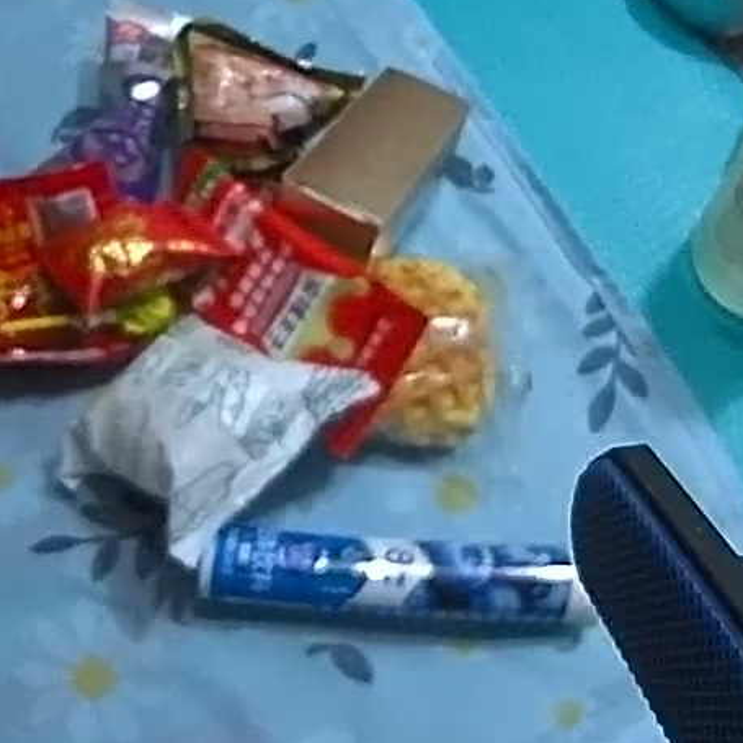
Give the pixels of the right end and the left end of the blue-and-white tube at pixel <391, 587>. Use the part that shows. <594, 595> and <189, 567>
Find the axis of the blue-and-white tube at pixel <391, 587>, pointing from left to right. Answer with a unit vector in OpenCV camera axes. (0.99, 0.09, 0.07)
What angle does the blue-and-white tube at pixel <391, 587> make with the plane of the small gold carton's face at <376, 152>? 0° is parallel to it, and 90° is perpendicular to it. 9 degrees
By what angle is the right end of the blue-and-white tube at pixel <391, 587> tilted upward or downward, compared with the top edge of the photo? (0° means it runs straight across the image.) down by 4 degrees
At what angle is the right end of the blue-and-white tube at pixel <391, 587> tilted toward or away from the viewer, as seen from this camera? away by 6 degrees
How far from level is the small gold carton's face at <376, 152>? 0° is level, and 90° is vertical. 14 degrees
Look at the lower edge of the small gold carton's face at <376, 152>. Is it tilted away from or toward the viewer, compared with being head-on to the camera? toward
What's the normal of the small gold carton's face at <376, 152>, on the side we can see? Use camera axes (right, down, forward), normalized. (0.25, -0.57, -0.78)
